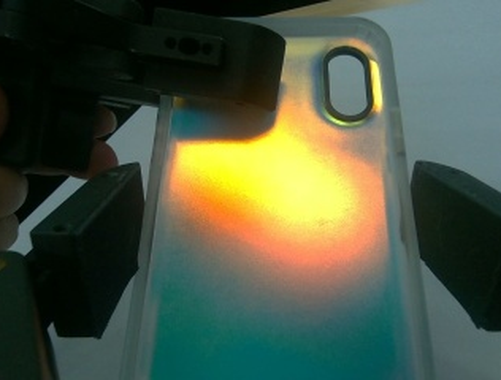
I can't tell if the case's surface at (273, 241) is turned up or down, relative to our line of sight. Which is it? Up.
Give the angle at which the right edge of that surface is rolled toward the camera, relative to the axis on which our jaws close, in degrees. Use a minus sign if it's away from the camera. 3
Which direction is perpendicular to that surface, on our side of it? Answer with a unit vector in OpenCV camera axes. [-0.05, -0.37, -0.93]
